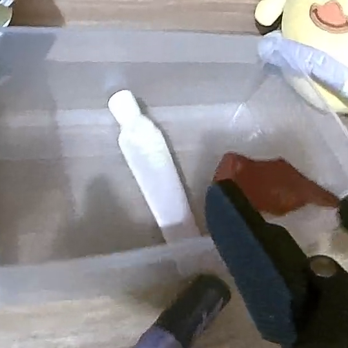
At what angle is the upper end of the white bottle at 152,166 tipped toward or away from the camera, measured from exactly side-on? 24 degrees away from the camera
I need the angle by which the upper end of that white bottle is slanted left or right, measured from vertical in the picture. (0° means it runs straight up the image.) 26 degrees left
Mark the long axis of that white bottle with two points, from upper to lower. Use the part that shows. 116,92 and 187,240
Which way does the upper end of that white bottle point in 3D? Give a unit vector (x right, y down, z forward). x=-0.43, y=-0.83, z=0.35
